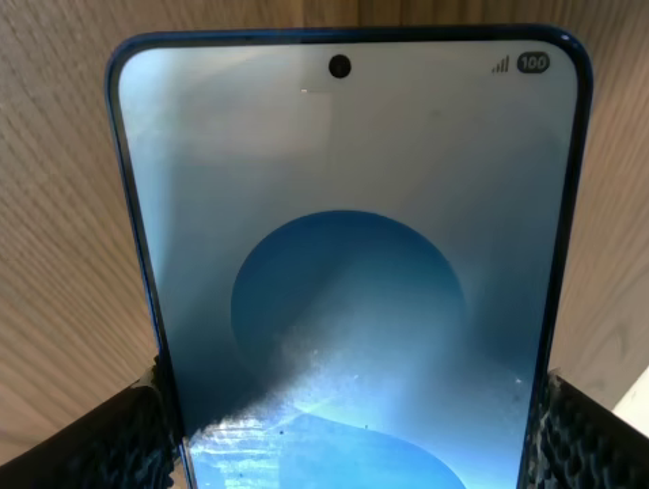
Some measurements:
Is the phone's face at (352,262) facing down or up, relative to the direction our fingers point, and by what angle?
5 deg up

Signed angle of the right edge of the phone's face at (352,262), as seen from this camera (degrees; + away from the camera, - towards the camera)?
-2

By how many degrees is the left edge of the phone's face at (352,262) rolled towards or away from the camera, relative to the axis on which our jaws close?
1 deg away

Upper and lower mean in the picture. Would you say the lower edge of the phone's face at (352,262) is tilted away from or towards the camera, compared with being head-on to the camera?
away

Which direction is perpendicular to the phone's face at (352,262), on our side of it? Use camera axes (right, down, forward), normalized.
(-0.09, 0.36, -0.93)

